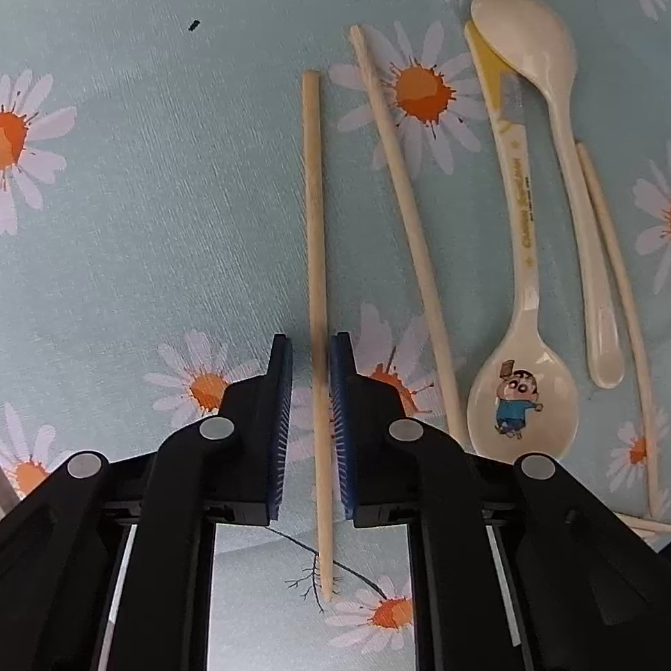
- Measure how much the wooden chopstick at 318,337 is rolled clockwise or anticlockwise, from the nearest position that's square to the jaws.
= 2 degrees anticlockwise
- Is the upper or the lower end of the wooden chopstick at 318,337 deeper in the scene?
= lower
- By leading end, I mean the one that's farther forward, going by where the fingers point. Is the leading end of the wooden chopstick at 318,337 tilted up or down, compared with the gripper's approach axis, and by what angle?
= 75 degrees up
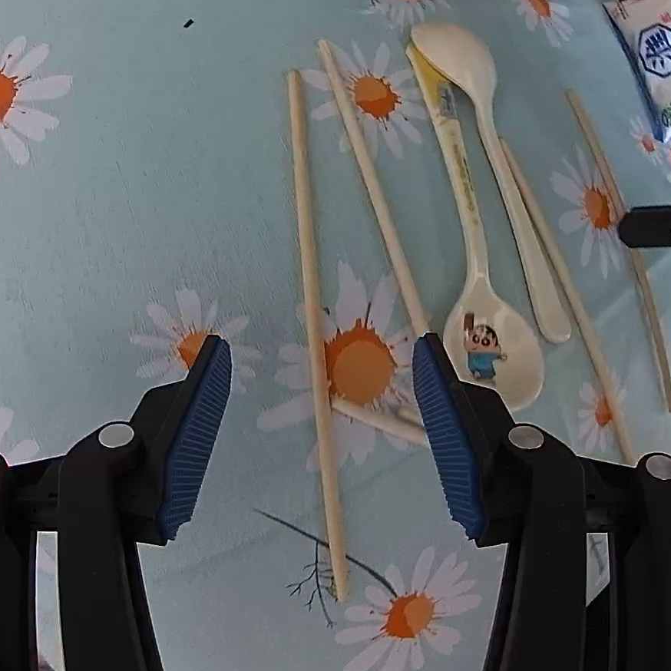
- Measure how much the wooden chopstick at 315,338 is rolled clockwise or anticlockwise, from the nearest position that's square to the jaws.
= 6 degrees anticlockwise
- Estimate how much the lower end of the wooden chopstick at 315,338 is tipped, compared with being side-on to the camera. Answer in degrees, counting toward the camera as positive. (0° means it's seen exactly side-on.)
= 1
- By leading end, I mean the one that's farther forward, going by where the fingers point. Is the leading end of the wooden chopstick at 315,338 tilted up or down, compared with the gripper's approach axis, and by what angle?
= 61 degrees up
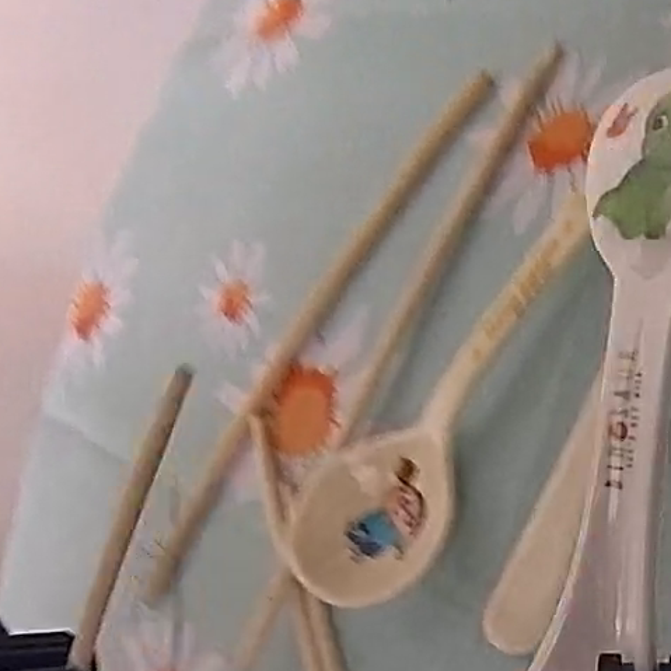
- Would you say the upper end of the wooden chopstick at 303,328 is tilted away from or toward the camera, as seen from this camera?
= toward
